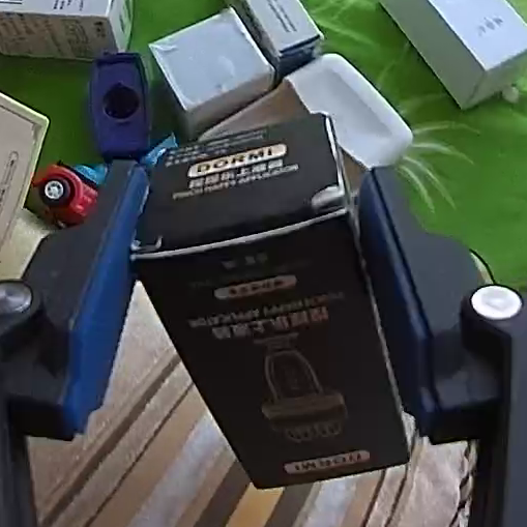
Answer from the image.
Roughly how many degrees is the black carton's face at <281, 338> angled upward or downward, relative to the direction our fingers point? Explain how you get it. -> Normal (right, down, forward): x=0.03, y=0.63, z=-0.78
Fingers: x=-0.01, y=-0.61, z=0.79
Result: Down by 1 deg.
